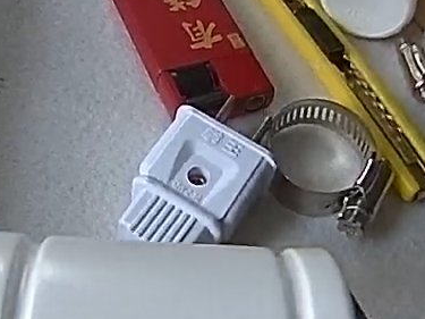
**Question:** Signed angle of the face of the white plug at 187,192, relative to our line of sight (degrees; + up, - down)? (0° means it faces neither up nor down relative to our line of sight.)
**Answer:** 26

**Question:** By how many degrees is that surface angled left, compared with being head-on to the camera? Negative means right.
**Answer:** -4

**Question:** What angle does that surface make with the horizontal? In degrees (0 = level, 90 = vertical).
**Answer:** 8°.

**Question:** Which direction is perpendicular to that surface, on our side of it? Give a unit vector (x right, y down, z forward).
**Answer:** [0.09, -0.48, -0.87]

